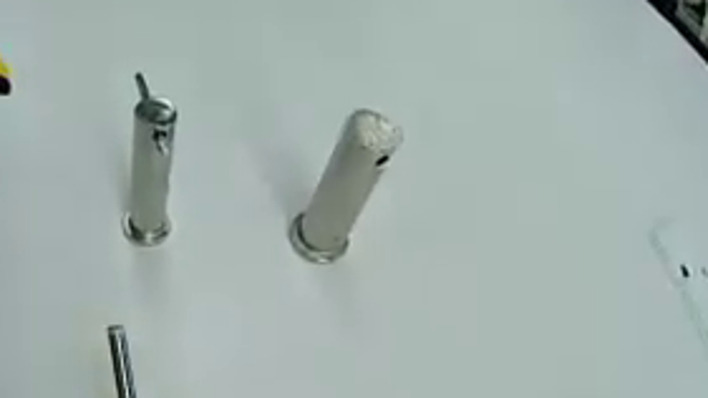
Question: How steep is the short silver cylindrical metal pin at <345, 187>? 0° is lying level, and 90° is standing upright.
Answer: 89 degrees

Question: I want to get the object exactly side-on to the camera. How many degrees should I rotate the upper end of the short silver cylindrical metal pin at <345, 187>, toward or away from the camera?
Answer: Turn it 44 degrees away from the camera

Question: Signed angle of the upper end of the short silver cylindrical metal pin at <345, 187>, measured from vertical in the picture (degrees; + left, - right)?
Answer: -26

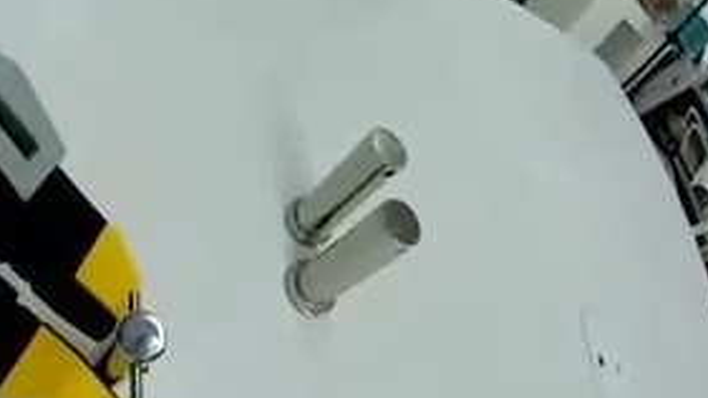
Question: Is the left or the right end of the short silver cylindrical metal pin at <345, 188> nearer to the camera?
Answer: The right end

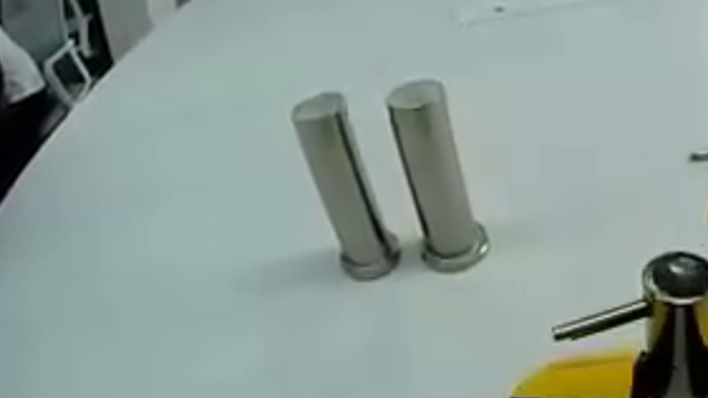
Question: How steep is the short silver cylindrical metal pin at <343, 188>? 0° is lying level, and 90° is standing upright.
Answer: 88 degrees

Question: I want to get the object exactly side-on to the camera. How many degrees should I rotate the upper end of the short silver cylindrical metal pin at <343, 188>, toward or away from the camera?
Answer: Turn it 31 degrees away from the camera

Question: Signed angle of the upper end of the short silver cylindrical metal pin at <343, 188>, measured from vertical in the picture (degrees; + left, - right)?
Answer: 21

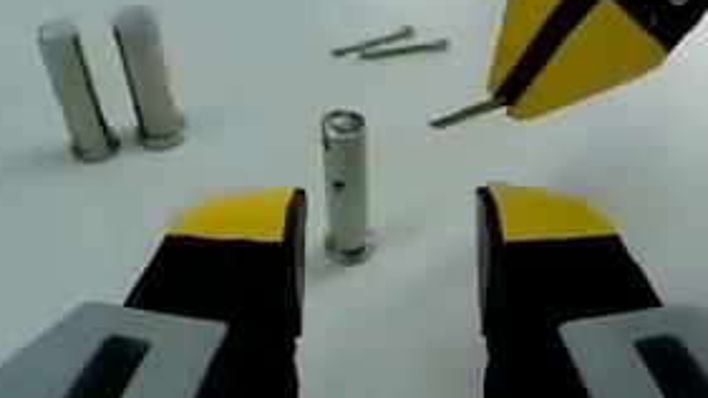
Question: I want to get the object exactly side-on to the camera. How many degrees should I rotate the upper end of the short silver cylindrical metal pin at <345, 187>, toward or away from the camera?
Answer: Turn it 47 degrees away from the camera

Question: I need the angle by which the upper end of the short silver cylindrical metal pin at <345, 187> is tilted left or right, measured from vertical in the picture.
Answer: 2 degrees left

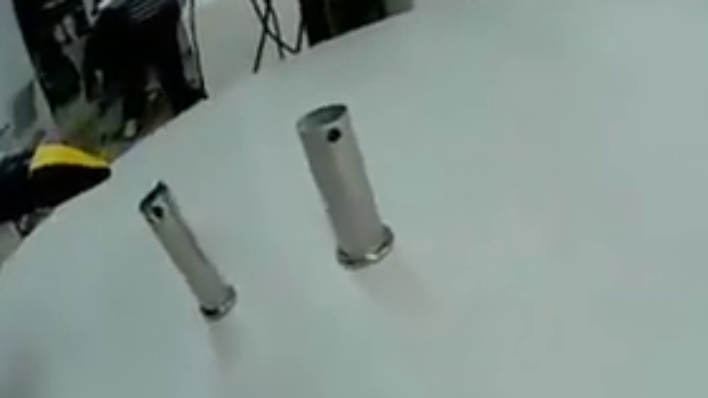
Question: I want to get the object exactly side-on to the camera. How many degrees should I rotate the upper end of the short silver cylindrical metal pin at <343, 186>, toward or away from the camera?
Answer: Turn it 29 degrees away from the camera

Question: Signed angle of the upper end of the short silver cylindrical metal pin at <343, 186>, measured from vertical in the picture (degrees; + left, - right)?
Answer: 20

